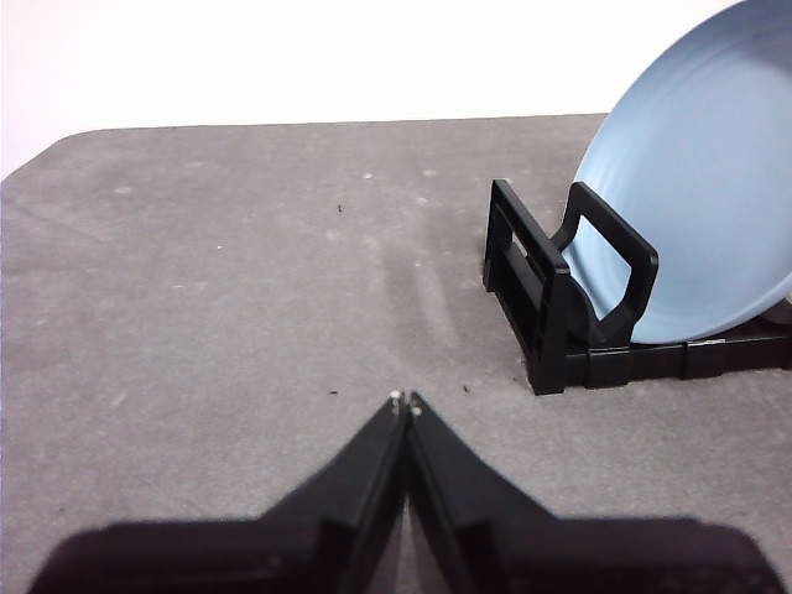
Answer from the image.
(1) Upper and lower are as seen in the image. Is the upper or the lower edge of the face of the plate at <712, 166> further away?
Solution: upper
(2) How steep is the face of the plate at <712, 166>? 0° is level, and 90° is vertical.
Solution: 68 degrees
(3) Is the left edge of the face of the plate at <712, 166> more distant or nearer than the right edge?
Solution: more distant
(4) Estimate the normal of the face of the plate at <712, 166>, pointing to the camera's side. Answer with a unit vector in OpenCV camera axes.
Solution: x=-0.88, y=-0.15, z=-0.44
